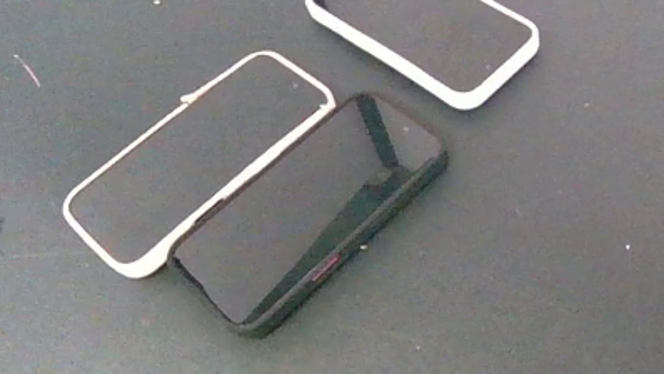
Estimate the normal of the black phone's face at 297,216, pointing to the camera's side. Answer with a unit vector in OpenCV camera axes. x=-0.31, y=-0.54, z=-0.78
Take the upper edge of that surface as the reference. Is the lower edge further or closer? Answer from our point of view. closer
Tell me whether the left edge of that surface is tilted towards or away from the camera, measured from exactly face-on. away from the camera
